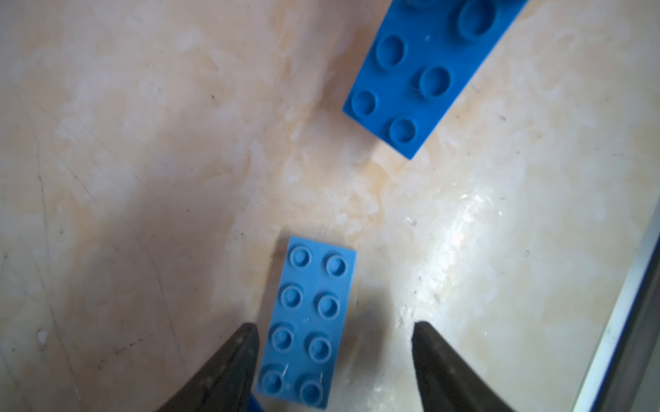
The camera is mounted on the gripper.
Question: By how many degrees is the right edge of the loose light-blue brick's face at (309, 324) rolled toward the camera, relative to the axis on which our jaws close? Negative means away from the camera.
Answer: 1

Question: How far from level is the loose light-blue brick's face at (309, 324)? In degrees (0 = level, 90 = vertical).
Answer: 1°

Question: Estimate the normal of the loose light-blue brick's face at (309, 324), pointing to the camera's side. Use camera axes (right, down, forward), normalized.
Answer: (-0.02, -0.14, -0.99)

